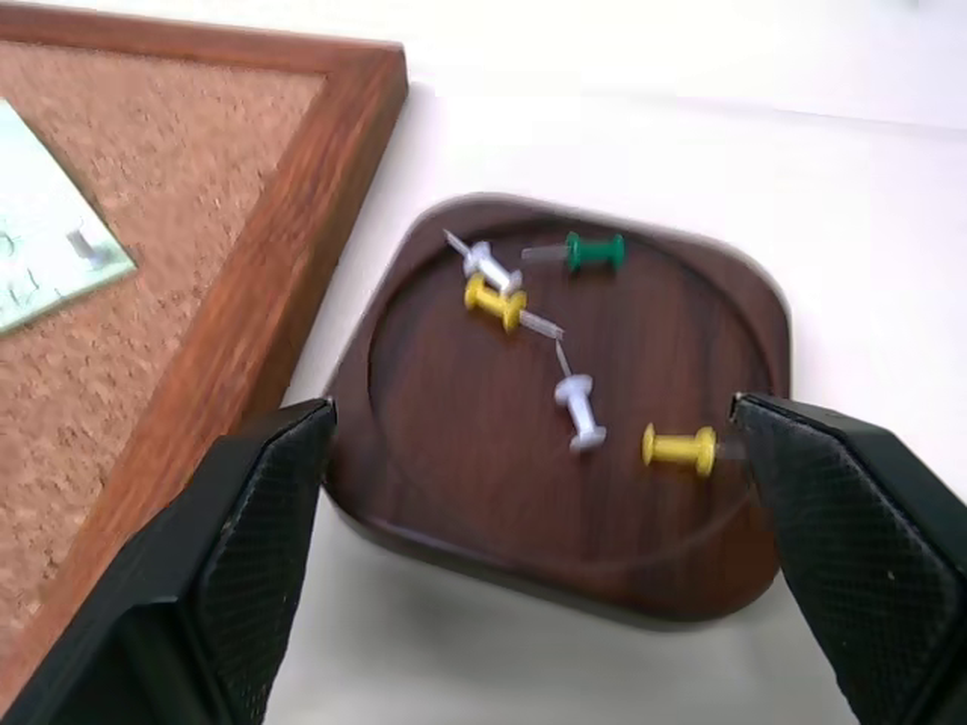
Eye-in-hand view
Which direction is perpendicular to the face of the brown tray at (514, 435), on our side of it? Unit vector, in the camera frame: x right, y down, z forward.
(0.06, -0.56, -0.83)
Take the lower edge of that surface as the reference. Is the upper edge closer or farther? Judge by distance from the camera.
Farther.
